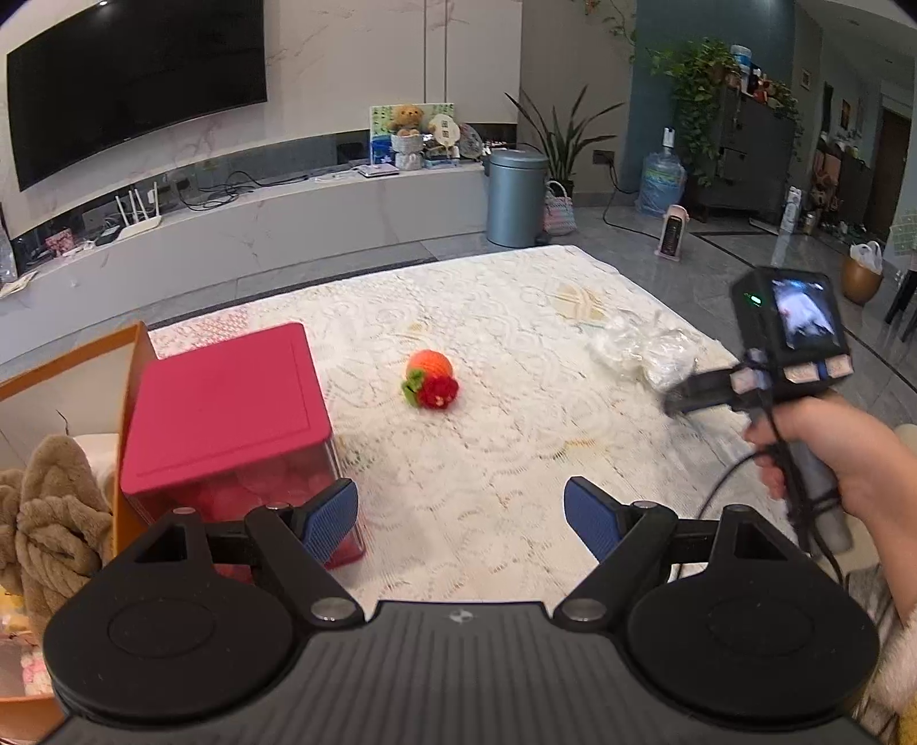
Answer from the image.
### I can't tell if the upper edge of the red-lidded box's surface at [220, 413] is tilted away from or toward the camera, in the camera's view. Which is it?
Away

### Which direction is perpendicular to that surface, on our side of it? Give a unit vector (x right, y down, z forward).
x=0.04, y=-0.78, z=-0.63

